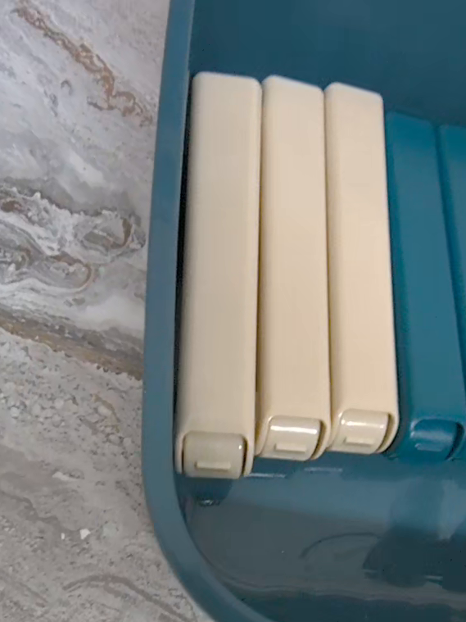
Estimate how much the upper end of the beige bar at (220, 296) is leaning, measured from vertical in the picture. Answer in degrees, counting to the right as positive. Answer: 1
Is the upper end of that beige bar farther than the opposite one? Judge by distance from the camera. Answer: Yes.
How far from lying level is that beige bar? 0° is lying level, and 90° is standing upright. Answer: 2 degrees.
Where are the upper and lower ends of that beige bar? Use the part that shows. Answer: (226, 74) and (216, 477)
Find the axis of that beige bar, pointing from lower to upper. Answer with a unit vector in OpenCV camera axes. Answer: [0.03, -0.88, 0.47]
